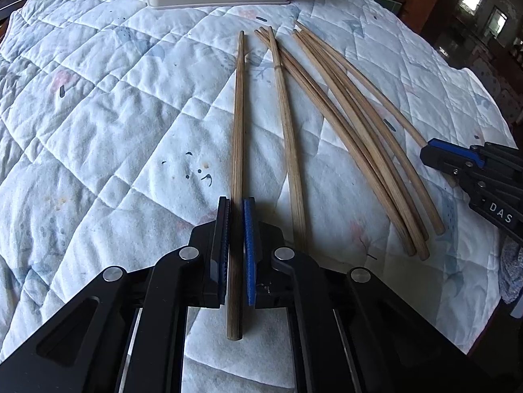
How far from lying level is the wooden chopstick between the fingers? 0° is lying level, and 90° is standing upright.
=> 1 degree
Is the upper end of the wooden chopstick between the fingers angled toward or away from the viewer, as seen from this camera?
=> away
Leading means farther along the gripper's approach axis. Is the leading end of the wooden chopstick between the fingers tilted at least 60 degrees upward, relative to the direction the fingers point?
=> no
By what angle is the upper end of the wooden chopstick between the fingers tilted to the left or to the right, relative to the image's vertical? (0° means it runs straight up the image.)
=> right by 1 degree
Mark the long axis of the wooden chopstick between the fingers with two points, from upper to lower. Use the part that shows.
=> (241, 31) and (233, 340)
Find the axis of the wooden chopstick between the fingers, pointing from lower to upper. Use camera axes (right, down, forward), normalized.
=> x=-0.02, y=-0.92, z=0.38
